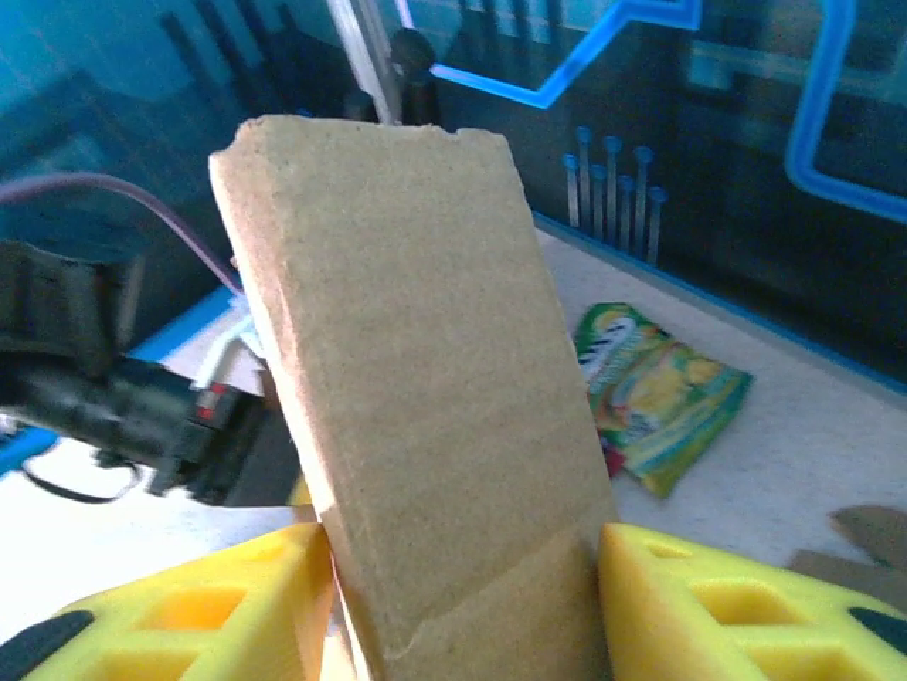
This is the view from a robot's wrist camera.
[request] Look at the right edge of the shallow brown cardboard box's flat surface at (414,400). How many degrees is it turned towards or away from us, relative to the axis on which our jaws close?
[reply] 38 degrees away from us
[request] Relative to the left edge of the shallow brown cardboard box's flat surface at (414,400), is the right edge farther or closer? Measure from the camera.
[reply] Farther
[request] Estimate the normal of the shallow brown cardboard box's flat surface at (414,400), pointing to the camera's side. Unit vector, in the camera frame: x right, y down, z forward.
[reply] [0.61, -0.19, -0.77]
